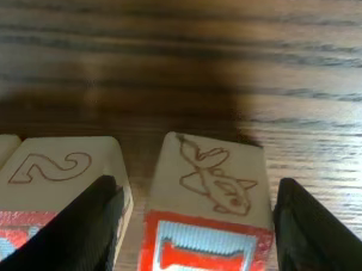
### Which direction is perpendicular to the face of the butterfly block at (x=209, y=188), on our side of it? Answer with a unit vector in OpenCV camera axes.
[0.07, -0.82, -0.56]

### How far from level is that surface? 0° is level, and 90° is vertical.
89 deg.

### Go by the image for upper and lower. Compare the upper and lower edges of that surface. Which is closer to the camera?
Lower.

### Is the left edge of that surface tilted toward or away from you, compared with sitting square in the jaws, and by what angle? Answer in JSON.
{"direction": "toward", "degrees": 5}

